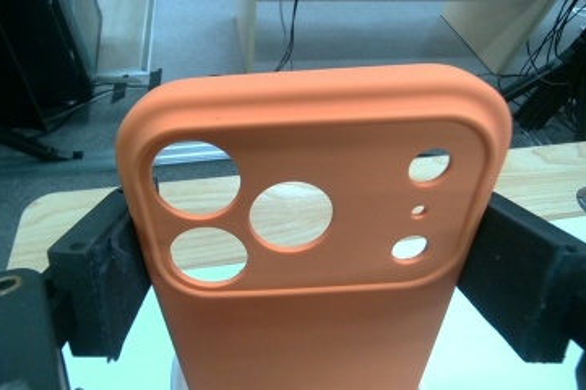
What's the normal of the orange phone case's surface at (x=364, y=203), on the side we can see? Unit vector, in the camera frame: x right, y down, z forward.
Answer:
x=0.08, y=0.49, z=-0.87
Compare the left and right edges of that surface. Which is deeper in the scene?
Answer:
Right.
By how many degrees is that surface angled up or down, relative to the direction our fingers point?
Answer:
Down by 12°.
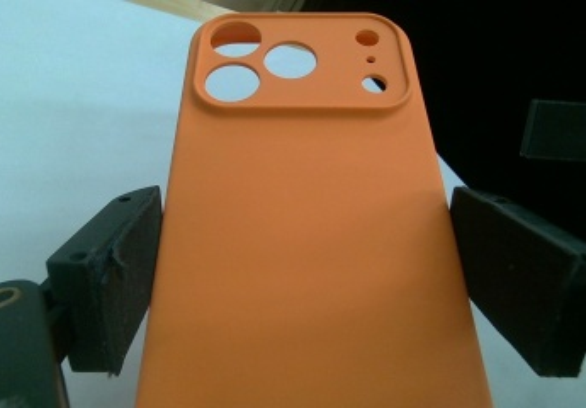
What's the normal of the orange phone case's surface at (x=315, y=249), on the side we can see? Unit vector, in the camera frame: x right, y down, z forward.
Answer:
x=0.04, y=-0.44, z=-0.90
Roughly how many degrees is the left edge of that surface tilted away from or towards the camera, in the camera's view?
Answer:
Towards by 6°.
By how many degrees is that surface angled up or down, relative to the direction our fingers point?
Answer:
Up by 43°.
